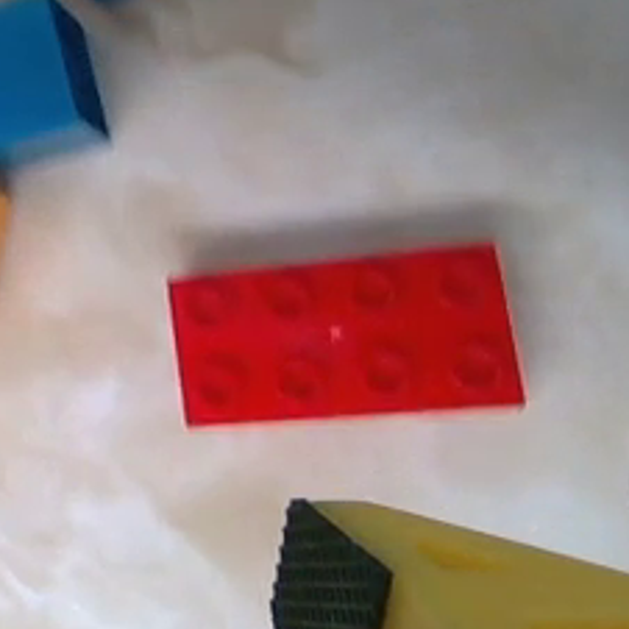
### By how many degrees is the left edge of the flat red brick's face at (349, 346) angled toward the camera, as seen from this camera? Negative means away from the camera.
-3

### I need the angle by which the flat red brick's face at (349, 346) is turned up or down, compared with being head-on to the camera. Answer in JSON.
{"direction": "up", "degrees": 1}

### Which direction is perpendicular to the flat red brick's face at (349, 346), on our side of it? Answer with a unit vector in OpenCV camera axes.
x=-0.07, y=-0.04, z=-1.00

